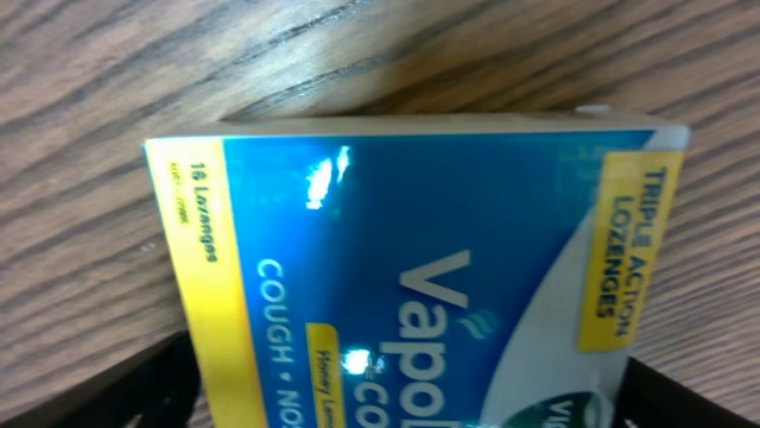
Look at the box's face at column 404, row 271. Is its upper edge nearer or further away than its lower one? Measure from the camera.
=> nearer
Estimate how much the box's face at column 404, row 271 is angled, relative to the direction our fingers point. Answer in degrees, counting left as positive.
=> 4
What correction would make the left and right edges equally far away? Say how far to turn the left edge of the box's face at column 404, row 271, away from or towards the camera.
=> turn it towards the camera by 1°
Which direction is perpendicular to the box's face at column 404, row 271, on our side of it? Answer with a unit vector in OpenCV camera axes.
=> x=-0.07, y=0.36, z=-0.93
